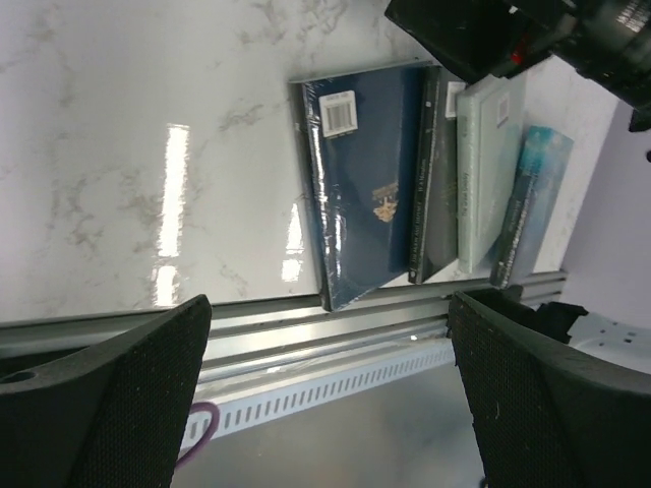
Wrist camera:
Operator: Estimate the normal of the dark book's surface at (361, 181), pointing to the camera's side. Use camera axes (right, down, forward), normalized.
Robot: (0.59, 0.31, -0.74)
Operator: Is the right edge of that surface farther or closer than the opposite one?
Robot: farther
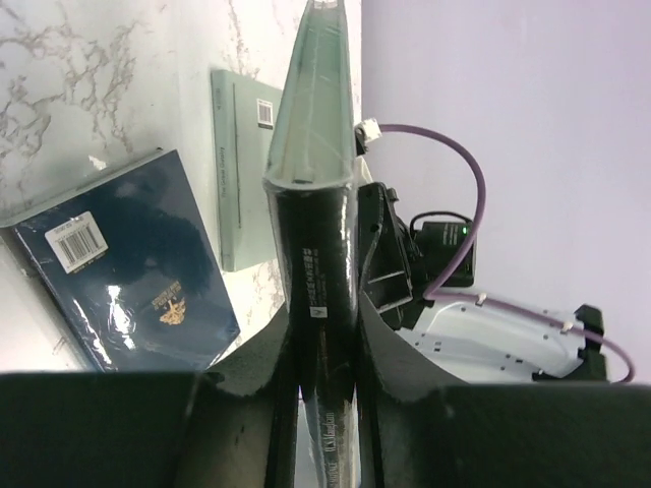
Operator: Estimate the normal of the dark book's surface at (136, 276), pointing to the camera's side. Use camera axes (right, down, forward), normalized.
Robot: (0.91, 0.05, -0.42)
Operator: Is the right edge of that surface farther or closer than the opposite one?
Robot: farther
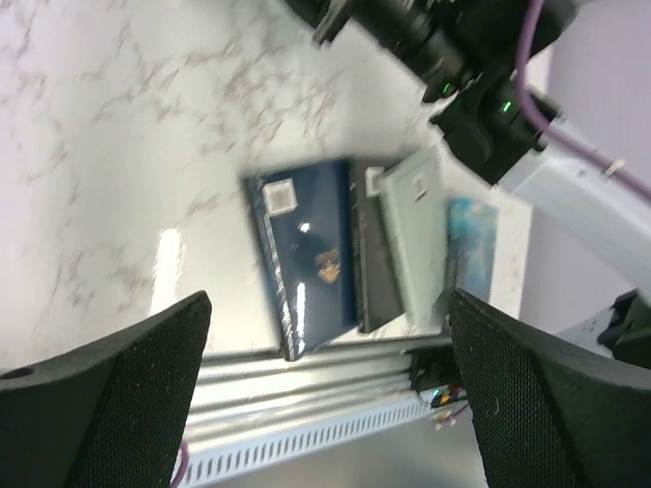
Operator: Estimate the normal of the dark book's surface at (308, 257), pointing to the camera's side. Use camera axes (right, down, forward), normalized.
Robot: (0.62, 0.08, -0.78)
